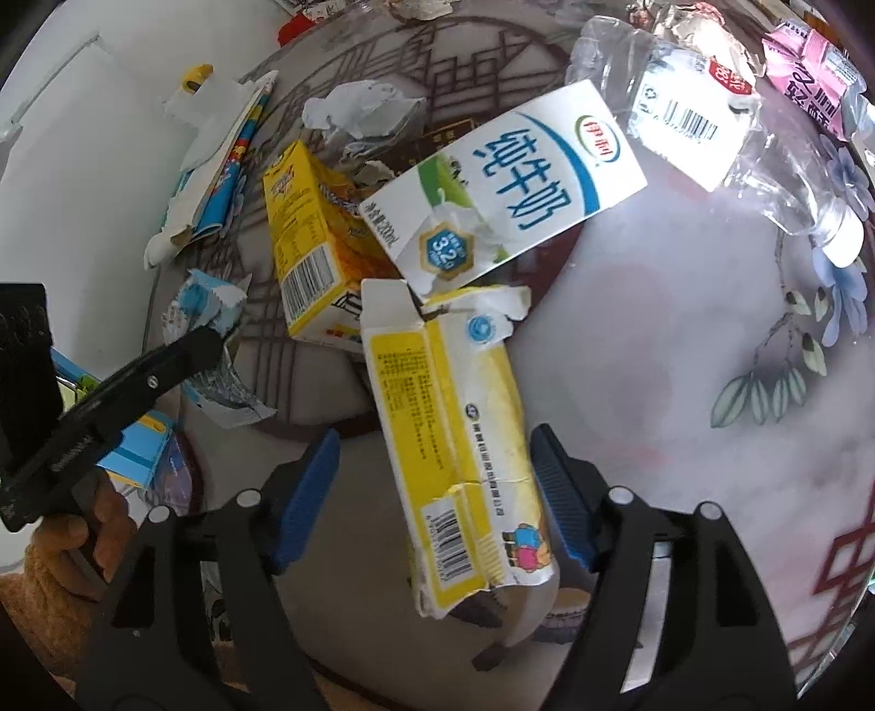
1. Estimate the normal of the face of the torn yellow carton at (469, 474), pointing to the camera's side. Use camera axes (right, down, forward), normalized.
(0.00, -0.34, -0.94)
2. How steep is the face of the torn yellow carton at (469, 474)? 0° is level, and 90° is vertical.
28 degrees
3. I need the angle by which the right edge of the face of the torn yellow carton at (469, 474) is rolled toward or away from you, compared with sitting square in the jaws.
0 degrees
